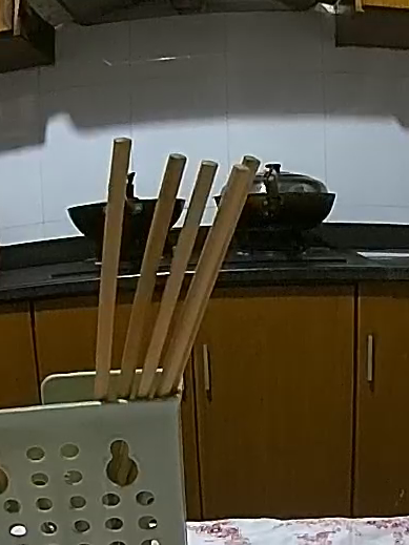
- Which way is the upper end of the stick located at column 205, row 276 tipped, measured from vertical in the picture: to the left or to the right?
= right
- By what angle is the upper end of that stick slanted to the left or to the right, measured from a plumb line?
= right by 20°
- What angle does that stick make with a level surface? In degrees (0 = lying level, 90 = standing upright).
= 62°
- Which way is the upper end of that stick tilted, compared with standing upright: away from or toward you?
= toward
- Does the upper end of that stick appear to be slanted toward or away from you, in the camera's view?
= toward
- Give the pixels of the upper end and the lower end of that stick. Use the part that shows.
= column 250, row 156 and column 164, row 397
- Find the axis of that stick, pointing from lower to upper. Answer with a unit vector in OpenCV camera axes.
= (0.30, -0.88, -0.38)
